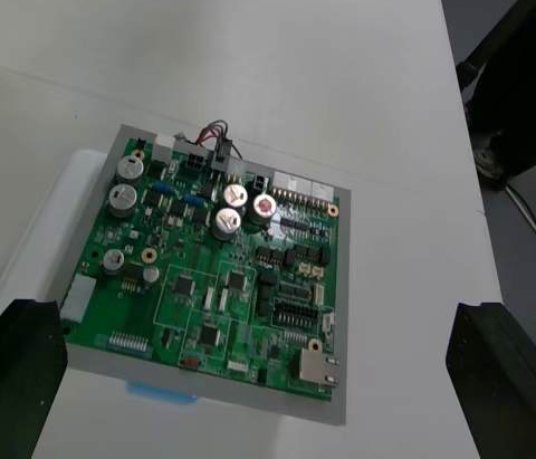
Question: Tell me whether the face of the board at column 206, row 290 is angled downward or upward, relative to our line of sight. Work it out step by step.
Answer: Normal (right, down, forward): (0.28, -0.35, -0.89)
Result: upward

